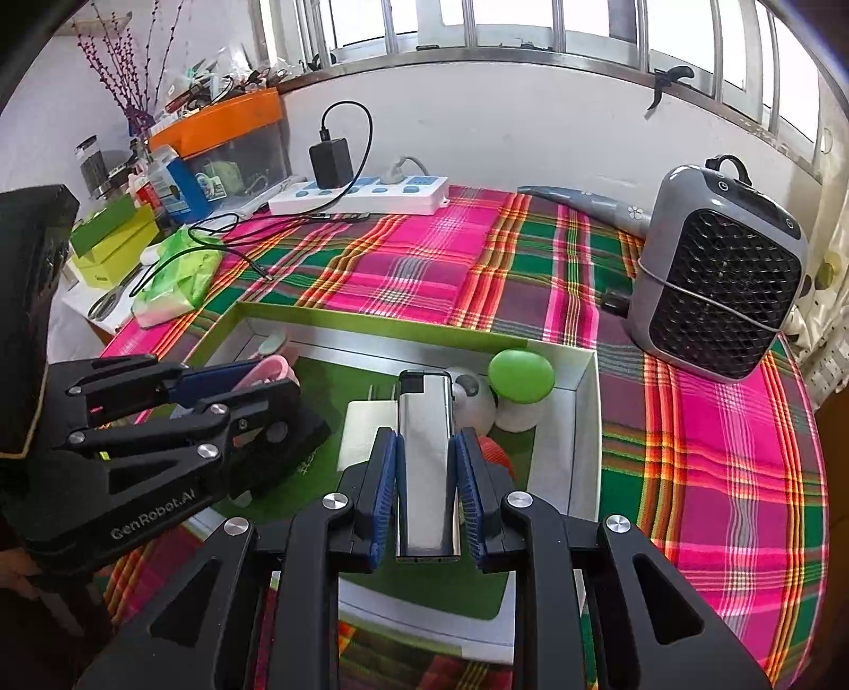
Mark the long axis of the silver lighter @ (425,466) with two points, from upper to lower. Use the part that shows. (420,370) and (430,561)
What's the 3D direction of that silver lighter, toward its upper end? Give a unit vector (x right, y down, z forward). [-0.05, -0.77, 0.64]
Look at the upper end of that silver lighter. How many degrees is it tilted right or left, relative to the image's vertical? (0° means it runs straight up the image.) 3° left
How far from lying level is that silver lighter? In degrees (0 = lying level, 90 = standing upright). 4°
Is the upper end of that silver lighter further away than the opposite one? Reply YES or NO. YES
